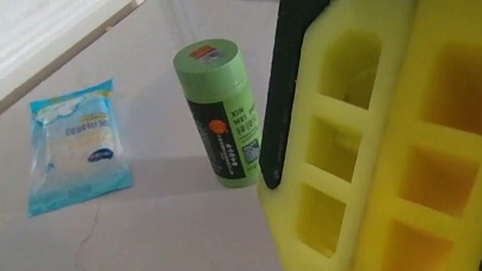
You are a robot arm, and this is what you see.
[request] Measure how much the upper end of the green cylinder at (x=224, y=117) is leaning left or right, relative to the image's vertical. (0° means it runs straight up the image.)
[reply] 16 degrees left
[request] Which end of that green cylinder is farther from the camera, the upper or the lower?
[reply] the lower end
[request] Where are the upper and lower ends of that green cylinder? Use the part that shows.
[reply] (x=202, y=41) and (x=243, y=186)
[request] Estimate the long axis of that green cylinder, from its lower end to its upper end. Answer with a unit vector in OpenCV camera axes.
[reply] (-0.20, -0.84, -0.51)
